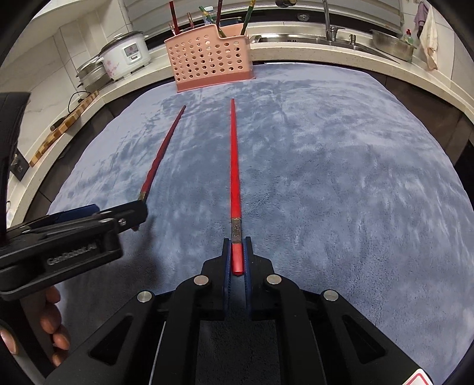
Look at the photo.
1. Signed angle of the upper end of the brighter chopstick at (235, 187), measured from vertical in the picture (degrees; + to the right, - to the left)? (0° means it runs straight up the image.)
-2
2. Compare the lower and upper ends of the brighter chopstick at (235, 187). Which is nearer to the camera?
Lower.
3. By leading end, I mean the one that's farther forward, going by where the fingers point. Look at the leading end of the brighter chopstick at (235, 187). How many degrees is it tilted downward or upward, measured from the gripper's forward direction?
38 deg up.
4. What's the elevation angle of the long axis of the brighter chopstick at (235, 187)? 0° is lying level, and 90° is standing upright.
1 deg.
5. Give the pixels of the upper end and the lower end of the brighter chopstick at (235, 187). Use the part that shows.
(233, 98) and (237, 276)
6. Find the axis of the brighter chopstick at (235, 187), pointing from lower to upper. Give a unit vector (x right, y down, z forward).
x=-0.03, y=-0.78, z=0.63
